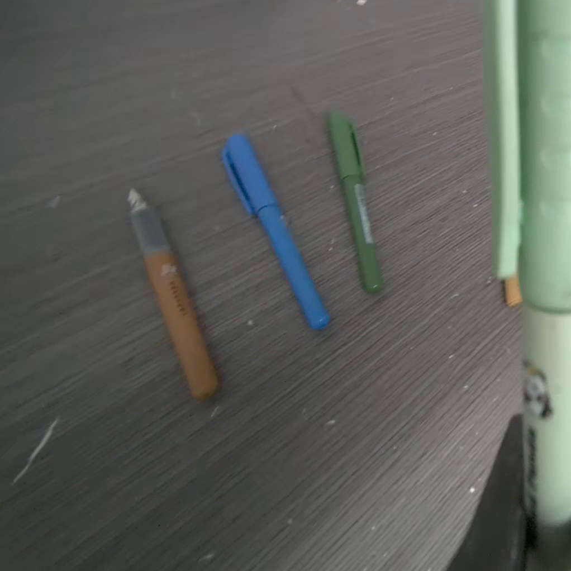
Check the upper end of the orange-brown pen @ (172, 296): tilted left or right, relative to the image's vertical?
Left.
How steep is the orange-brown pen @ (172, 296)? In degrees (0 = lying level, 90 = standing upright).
0°.
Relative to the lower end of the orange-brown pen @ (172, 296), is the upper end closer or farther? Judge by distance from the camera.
Farther.
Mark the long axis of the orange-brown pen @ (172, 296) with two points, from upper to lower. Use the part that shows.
(134, 188) and (208, 398)
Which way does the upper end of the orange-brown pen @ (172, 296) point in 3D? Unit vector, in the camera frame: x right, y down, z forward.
(-0.35, -0.83, 0.44)
